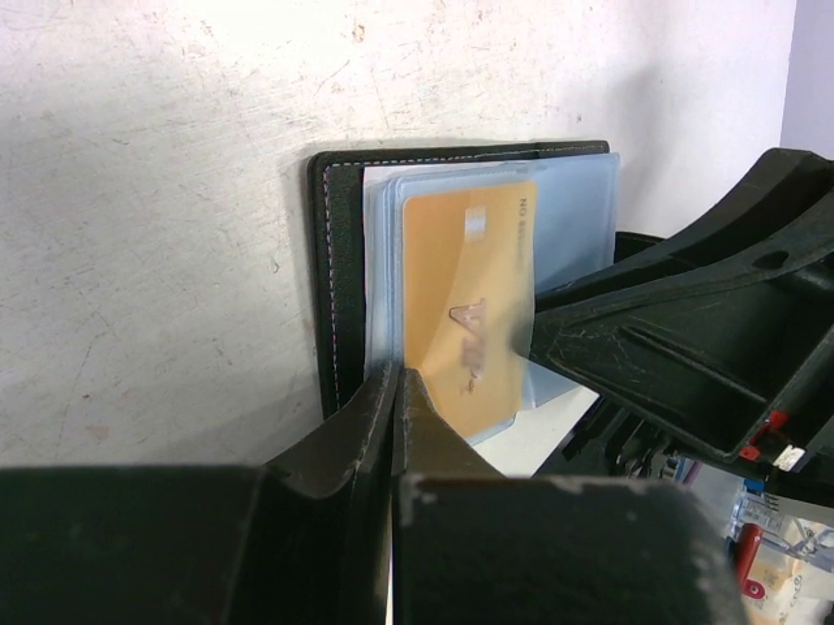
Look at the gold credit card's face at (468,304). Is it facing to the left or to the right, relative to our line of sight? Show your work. Normal (right, down, forward): (0.65, 0.23, -0.73)
Result: right
